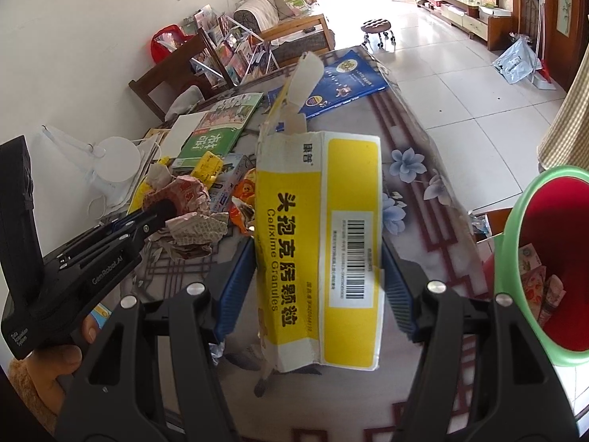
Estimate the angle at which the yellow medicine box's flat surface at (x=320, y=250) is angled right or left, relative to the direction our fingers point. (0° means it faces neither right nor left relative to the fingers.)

left by 1°

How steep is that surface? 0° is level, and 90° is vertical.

33°

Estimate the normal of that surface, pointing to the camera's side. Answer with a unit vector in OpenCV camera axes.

x=-0.10, y=0.01, z=-0.99

